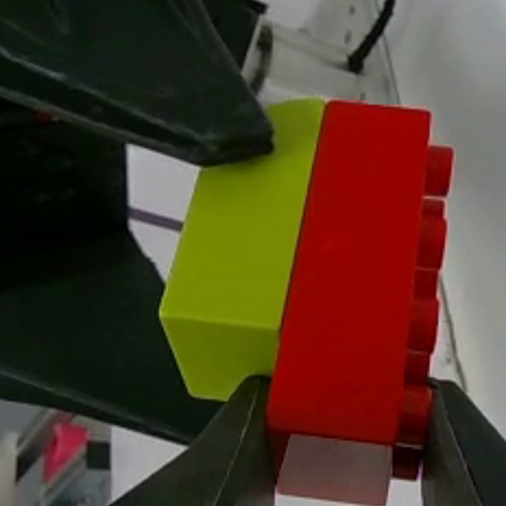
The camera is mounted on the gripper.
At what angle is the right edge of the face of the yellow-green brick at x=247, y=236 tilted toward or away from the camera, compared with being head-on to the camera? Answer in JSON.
{"direction": "toward", "degrees": 8}
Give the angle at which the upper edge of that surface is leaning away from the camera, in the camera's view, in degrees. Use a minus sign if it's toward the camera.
30
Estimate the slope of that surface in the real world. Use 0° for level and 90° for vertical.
54 degrees
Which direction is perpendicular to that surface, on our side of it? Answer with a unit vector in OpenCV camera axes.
(-0.11, -0.48, -0.87)
